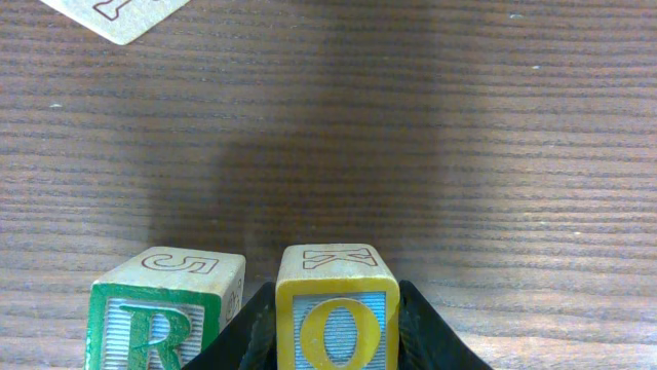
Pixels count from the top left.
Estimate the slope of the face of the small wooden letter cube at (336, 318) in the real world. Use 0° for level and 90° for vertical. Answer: 4°
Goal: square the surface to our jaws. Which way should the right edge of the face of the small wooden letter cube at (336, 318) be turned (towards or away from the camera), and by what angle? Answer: Turn it towards the camera by 3°
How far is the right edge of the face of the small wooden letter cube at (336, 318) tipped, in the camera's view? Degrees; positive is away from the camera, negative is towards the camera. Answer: 4
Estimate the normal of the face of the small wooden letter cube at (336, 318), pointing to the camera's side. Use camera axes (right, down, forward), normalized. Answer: [0.04, 0.02, -1.00]
